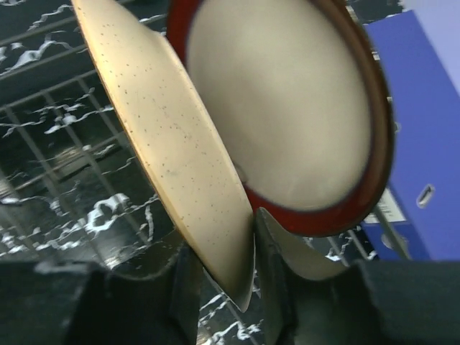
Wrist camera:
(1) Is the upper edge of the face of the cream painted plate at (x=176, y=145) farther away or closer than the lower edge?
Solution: farther away
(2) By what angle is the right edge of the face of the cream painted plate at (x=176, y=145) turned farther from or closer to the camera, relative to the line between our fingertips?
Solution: farther by 51 degrees
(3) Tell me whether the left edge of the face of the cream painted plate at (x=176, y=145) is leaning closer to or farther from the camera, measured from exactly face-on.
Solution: closer
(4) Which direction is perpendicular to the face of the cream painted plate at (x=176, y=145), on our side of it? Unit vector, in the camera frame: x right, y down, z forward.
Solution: x=0.77, y=-0.21, z=-0.60
